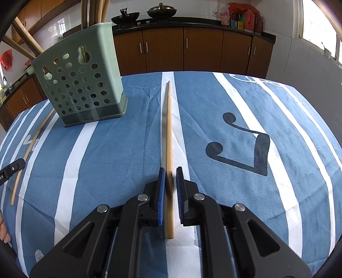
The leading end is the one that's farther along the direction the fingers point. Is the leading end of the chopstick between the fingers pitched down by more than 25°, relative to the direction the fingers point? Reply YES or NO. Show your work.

Ends: upper [169, 81]; lower [169, 238]
Axis, lower to upper (right, down, forward): (-0.01, -0.76, 0.65)
Fingers: (0.00, -0.26, 0.97)
Result: NO

